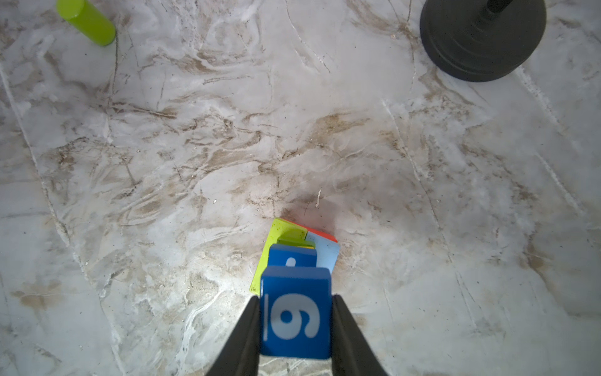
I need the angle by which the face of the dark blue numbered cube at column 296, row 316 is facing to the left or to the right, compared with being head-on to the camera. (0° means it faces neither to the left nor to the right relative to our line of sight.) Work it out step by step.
Normal (right, down, forward): [-0.02, -0.16, -0.99]
Result: 2° to the left.

